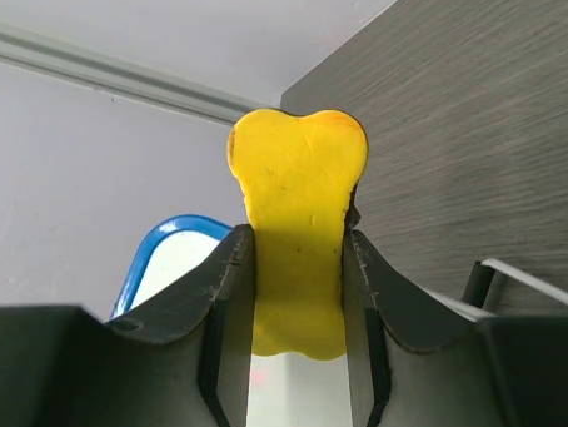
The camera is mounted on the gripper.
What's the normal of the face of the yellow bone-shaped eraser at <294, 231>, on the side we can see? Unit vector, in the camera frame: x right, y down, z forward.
[-0.10, 0.27, -0.96]

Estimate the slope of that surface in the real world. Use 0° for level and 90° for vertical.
65°

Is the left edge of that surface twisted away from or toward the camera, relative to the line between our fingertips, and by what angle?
away from the camera by 3°

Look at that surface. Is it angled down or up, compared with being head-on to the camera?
down

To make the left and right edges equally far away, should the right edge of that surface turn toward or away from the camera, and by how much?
turn it away from the camera by 5°

